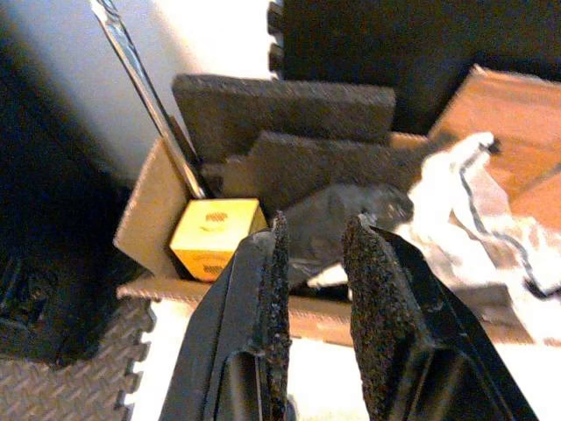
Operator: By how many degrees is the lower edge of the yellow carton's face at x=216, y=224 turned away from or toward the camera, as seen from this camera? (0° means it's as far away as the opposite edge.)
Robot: toward by 36°
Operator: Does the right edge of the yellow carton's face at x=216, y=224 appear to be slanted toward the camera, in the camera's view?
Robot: yes
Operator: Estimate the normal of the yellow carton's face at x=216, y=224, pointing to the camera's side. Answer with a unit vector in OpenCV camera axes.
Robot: [-0.20, -0.59, -0.78]
